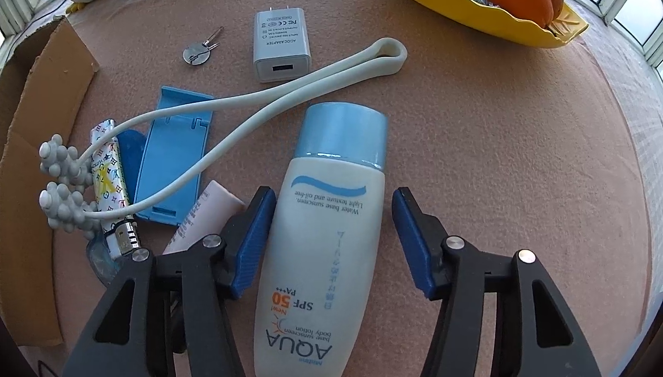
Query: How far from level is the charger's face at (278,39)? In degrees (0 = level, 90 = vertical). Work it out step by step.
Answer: Normal (right, down, forward): (0.08, -0.22, -0.97)
Up: (0.06, -0.24, -0.97)
Result: 2 degrees
